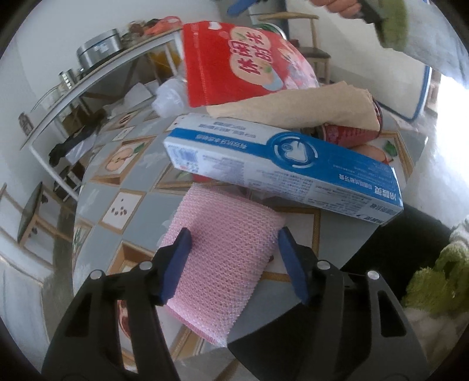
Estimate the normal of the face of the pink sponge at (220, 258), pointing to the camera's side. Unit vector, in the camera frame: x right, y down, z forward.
[-0.19, -0.42, -0.89]
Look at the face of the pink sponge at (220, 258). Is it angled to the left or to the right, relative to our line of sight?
Left
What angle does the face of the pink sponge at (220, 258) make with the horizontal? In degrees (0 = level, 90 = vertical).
14°
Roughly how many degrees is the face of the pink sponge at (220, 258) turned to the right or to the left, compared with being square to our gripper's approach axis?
15° left
